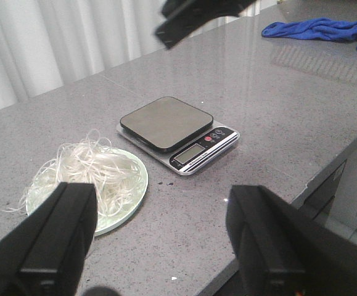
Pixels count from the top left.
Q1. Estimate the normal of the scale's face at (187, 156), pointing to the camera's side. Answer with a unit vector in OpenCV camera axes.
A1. [0.02, -0.73, -0.68]

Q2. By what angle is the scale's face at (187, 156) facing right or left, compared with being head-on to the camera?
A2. Right by 3 degrees

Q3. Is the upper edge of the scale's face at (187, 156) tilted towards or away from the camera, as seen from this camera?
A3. Away

